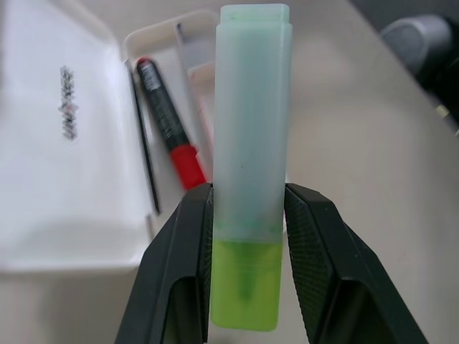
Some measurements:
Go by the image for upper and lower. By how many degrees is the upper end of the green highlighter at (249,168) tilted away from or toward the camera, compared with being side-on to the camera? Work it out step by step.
Ends: upper (250,4); lower (248,330)
Axis, lower to upper (right, down, forward): [0.00, -1.00, -0.02]
Result: 0°
